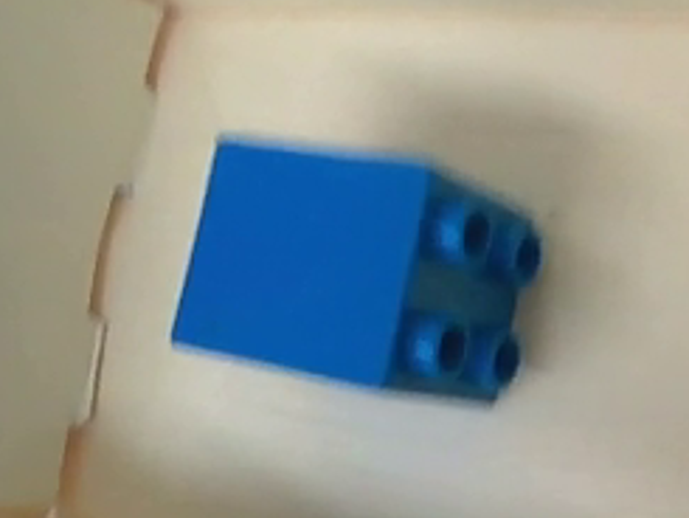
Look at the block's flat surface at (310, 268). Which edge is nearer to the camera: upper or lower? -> lower
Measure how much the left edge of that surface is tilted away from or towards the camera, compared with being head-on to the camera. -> away by 37°
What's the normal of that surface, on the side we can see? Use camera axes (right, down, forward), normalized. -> x=-0.57, y=-0.19, z=-0.80
